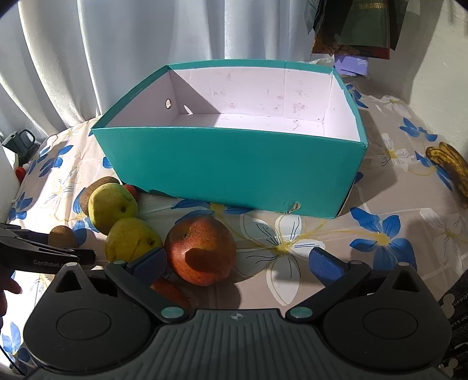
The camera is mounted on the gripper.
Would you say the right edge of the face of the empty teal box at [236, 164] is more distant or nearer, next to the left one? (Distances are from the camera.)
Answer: Nearer
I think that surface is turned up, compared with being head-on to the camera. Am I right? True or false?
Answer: False
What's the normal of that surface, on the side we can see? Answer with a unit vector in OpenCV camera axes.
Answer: [-0.22, 0.76, -0.61]
